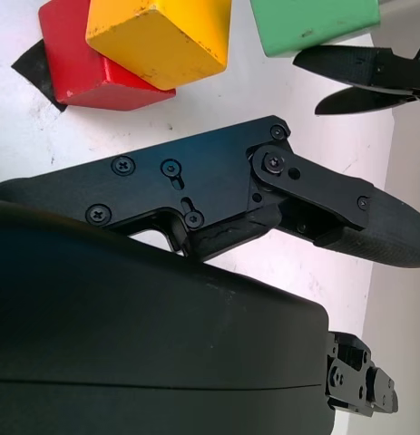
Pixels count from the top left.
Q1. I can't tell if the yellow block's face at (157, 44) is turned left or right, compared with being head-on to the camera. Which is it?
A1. Left

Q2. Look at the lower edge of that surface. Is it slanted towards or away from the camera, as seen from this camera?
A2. Away

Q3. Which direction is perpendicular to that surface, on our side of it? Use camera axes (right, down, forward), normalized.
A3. x=-0.08, y=0.98, z=-0.17

